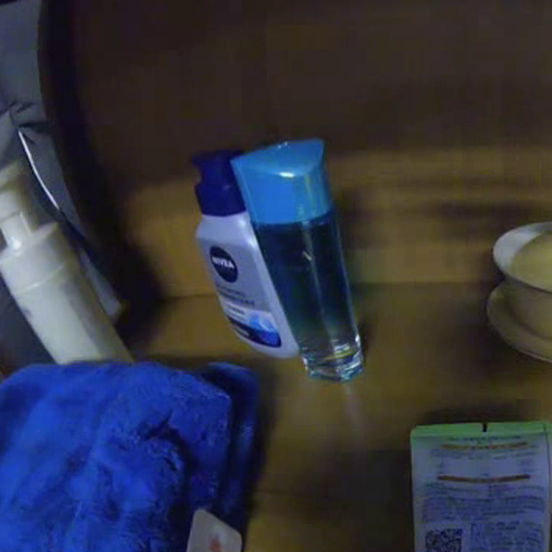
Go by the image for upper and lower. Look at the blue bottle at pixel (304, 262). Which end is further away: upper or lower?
Lower.

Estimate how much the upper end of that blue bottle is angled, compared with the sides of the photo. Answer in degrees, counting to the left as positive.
17

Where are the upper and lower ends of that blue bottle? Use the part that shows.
(271, 145) and (345, 380)

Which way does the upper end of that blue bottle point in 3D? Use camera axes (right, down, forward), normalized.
[-0.29, -0.82, -0.50]

